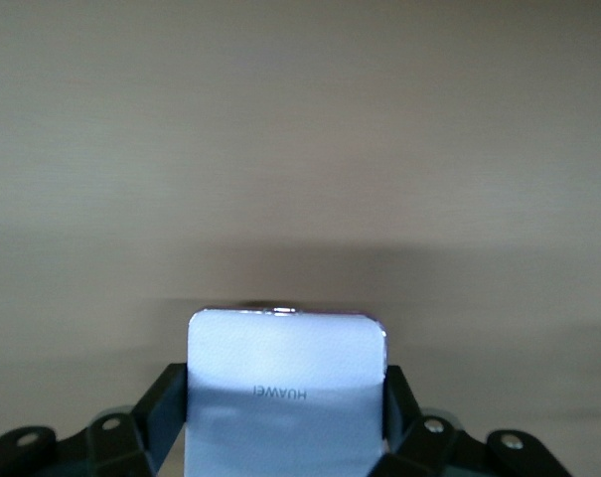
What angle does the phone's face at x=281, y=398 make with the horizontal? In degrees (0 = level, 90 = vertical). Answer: 13 degrees
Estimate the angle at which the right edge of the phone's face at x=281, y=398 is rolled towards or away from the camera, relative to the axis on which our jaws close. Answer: Towards by 5 degrees
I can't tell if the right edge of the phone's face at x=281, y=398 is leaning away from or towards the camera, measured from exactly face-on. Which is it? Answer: Towards
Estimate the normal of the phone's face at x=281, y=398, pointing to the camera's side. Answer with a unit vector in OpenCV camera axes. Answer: [-0.11, -0.07, -0.99]
